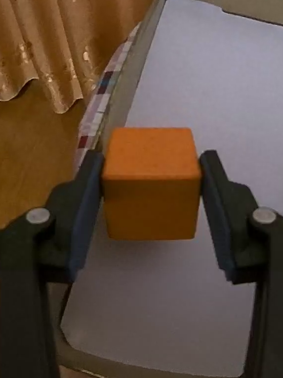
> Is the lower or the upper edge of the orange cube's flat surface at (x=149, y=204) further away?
The lower edge
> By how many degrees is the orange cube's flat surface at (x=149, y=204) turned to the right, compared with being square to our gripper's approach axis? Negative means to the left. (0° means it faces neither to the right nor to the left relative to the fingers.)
-3
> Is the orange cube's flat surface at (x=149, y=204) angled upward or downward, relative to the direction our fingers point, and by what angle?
8 degrees downward
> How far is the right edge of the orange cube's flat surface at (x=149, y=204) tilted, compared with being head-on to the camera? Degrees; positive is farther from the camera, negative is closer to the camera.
-4
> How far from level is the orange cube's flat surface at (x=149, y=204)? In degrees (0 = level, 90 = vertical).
65 degrees
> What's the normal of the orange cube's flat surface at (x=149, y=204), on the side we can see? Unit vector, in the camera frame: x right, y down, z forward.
(-0.07, 0.68, -0.73)
